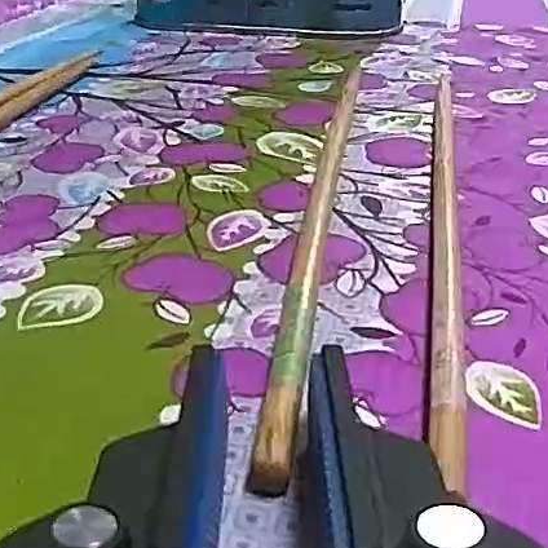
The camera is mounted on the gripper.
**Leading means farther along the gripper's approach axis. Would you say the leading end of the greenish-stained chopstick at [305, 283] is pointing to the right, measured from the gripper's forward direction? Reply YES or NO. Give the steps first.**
Ends: upper [348, 69]; lower [260, 495]
Axis, lower to upper (right, down, forward): x=0.14, y=-0.48, z=0.87
Fingers: x=-0.01, y=-0.35, z=0.94
Result: YES

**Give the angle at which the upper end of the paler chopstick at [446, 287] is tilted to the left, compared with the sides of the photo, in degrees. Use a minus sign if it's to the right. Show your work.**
Ends: upper [439, 72]; lower [443, 502]
Result: 0

